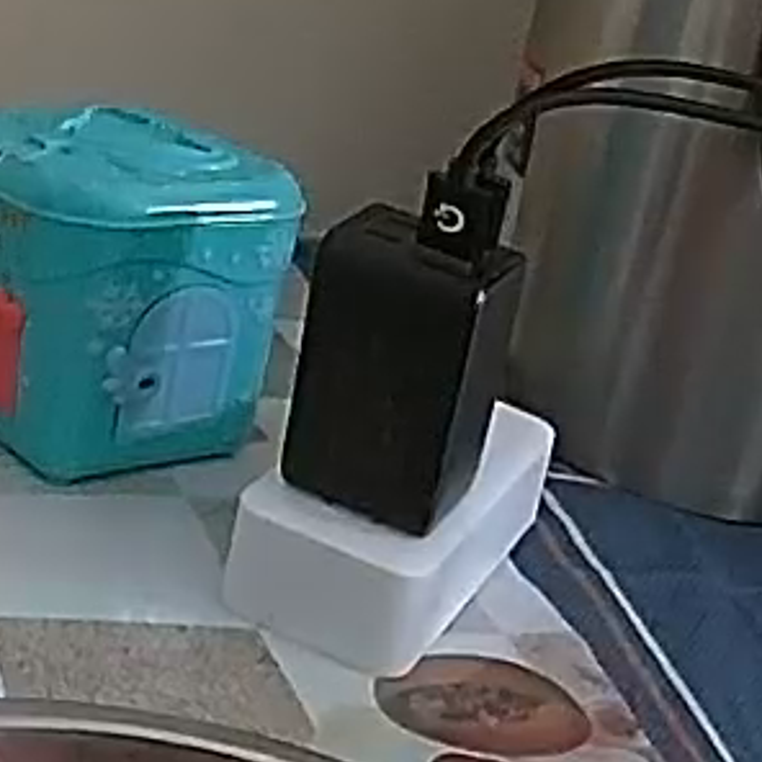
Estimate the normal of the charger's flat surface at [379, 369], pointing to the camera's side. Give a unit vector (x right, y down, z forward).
(-0.33, 0.33, -0.88)

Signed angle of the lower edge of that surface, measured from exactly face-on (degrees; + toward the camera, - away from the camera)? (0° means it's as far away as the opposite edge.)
-20

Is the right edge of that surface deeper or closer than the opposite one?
closer

